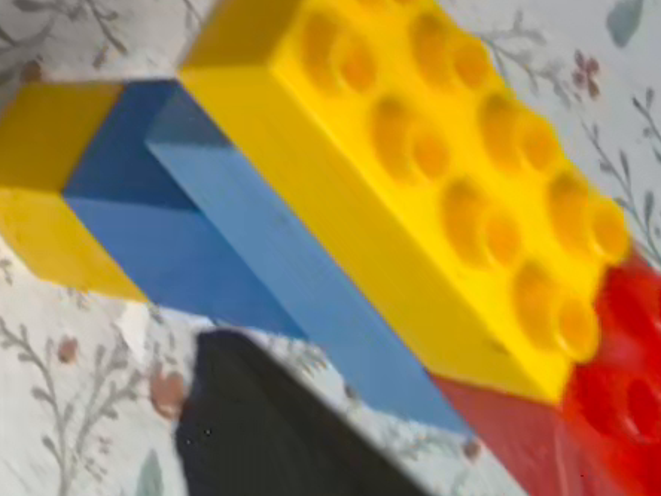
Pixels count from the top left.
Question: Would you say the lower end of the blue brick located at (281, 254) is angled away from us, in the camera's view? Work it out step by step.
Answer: Ends: lower (448, 445); upper (144, 98)
Axis, upper to lower (right, down, forward): (0.52, 0.62, 0.59)
Result: yes

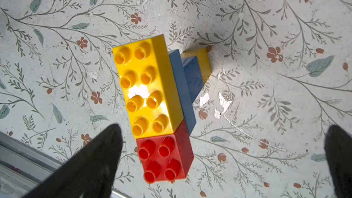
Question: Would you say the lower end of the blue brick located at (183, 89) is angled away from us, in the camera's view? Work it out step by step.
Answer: Ends: lower (193, 132); upper (173, 50)
Axis, upper to lower (right, down, forward): (0.28, 0.91, 0.31)
Result: yes

